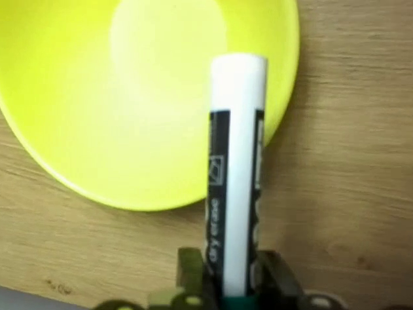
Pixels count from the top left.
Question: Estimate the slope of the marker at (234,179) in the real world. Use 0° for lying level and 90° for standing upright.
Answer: 18°

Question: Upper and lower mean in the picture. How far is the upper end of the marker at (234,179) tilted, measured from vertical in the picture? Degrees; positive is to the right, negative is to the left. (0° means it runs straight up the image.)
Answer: 3

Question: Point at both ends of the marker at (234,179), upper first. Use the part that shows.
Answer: (241,53) and (227,297)

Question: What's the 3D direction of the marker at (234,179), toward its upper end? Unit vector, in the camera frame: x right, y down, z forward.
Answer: x=0.03, y=-1.00, z=0.03

